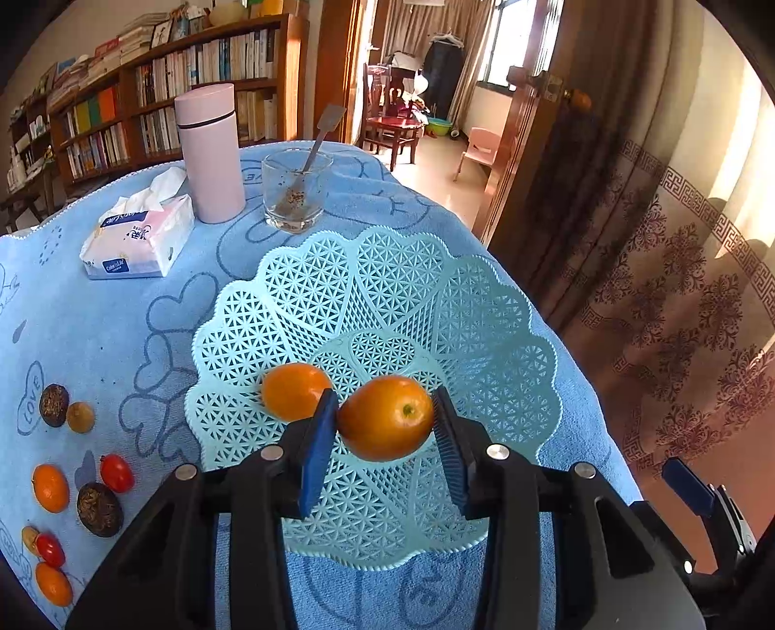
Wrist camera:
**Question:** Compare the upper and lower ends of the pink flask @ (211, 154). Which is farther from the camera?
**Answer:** Lower

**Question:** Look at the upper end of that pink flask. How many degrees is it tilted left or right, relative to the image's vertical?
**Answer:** 6° left

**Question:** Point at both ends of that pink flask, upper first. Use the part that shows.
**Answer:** (206, 86) and (222, 222)

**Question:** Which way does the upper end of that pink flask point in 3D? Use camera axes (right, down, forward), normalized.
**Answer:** (0.19, -0.60, -0.78)

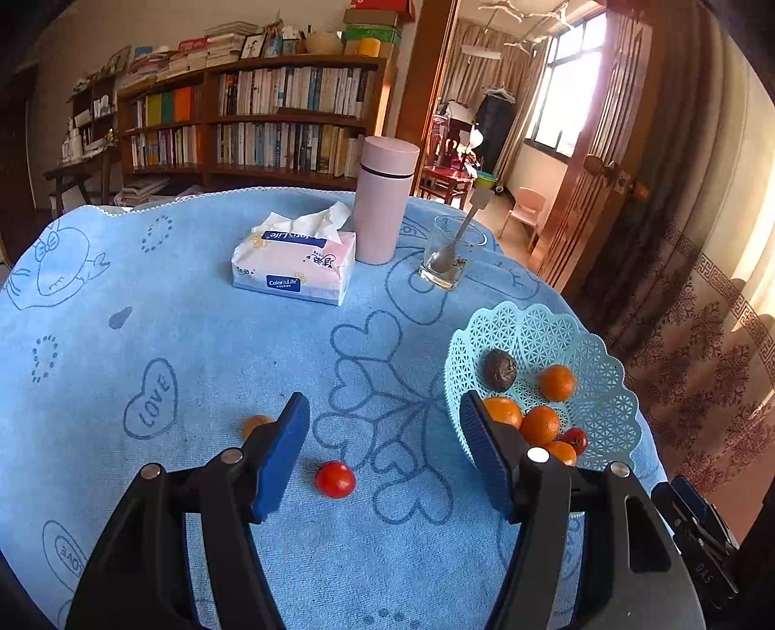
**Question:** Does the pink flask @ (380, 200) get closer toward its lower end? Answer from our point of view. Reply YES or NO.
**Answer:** NO

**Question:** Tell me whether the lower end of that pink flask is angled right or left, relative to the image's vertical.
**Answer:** Left

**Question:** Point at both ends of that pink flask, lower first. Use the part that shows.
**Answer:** (370, 264) and (390, 137)

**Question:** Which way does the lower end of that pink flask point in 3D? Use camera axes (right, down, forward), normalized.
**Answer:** (-0.15, 0.68, 0.71)

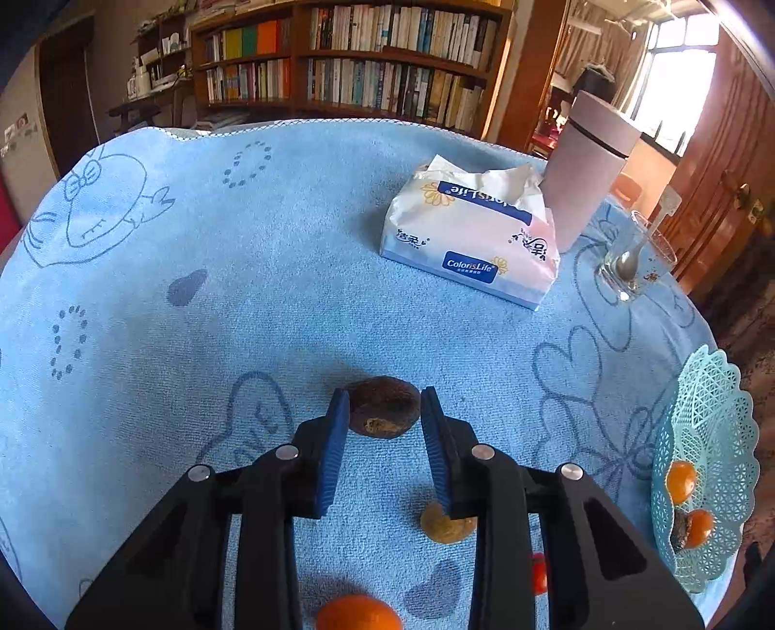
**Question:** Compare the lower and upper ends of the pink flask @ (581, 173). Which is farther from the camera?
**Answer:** Lower

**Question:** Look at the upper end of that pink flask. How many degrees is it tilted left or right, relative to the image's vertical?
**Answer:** 14° right

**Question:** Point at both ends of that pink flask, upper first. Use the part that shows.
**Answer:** (596, 95) and (556, 251)

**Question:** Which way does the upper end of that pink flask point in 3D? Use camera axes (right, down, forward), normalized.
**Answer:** (-0.08, -0.62, -0.78)

